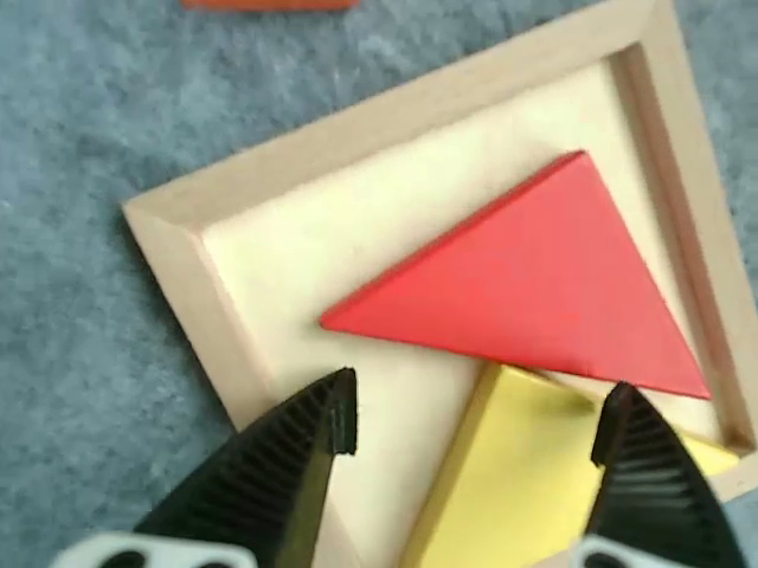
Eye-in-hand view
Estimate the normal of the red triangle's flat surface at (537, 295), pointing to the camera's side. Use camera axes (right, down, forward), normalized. [0.13, 0.14, -0.98]
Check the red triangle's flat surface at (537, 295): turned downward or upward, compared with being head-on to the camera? downward
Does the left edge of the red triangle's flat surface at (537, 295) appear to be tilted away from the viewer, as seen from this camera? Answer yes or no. no
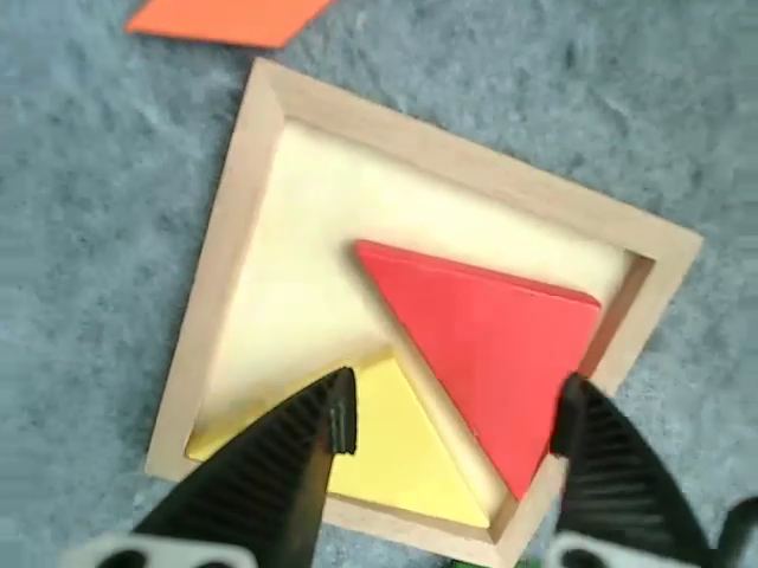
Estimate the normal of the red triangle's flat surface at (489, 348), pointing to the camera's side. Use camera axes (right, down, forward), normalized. [0.00, 0.33, -0.95]
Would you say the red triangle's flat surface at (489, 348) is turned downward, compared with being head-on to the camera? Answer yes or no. yes
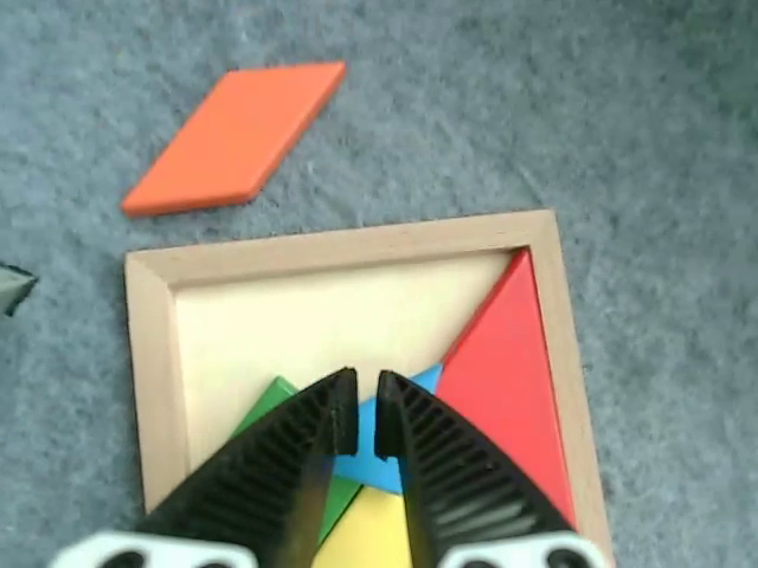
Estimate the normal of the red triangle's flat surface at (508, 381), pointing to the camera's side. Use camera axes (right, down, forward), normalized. [0.13, -0.14, -0.98]
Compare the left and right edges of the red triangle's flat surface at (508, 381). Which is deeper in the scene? the right edge
